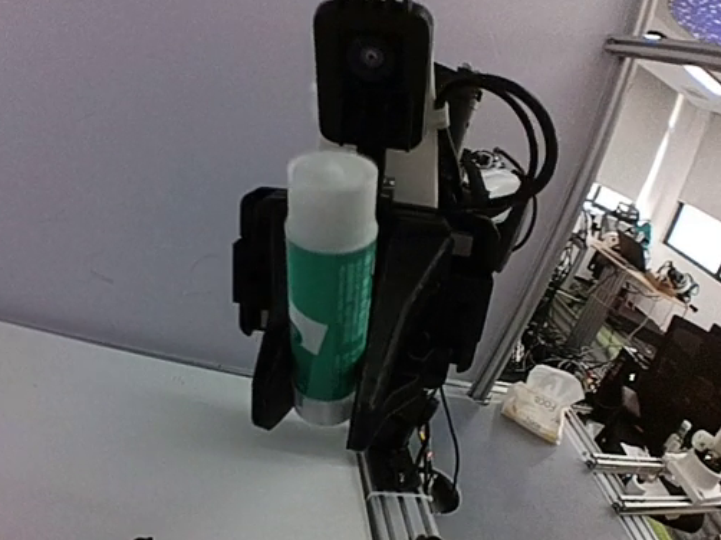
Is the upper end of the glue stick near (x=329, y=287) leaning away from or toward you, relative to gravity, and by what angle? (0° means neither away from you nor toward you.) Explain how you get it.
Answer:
Ends: upper (x=337, y=152); lower (x=318, y=423)
Axis, lower to upper (right, down, forward): [0.09, -0.84, -0.53]
Up: [0.31, -0.89, -0.35]
Result: 12 degrees toward
